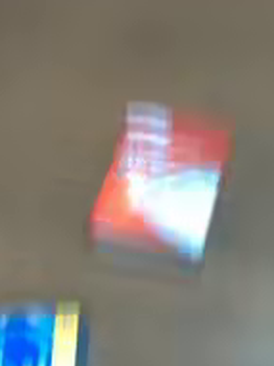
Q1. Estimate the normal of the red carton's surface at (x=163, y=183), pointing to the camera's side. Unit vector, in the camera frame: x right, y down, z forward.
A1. (-0.13, -0.46, -0.88)

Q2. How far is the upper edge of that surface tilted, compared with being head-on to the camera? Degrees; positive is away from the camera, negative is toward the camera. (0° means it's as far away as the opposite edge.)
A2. 28

